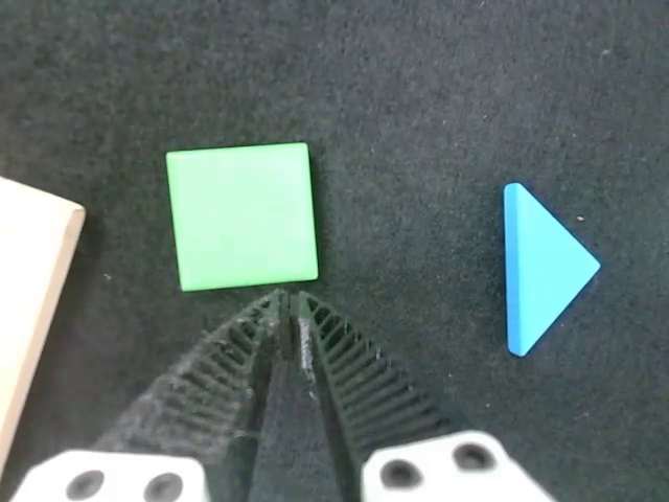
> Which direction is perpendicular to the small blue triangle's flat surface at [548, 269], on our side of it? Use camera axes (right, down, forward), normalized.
[0.07, 0.05, -1.00]
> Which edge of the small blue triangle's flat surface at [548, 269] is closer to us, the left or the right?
The left edge.
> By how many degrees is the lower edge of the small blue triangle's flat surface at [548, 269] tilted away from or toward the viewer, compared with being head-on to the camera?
Away from the viewer by 6 deg.
